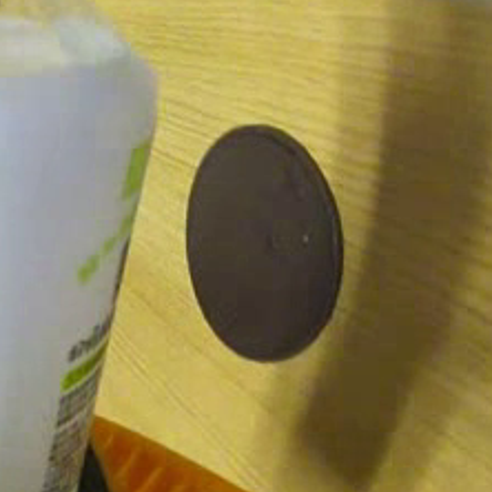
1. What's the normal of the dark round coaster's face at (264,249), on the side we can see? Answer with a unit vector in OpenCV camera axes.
[-0.76, 0.16, -0.63]
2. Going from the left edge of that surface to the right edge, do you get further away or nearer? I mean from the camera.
Nearer
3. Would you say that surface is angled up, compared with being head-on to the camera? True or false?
False
